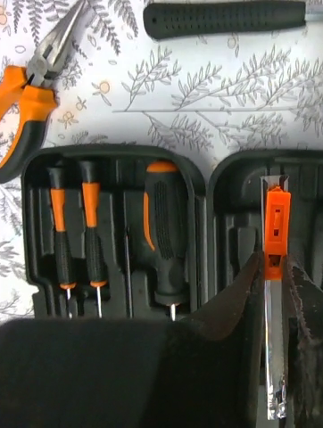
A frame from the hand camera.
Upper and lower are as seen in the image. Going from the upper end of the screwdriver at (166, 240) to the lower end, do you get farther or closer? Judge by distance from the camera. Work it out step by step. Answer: Ends: lower (173, 320); upper (160, 161)
Axis, upper to lower (right, down, forward): x=0.08, y=0.96, z=0.25
Result: Farther
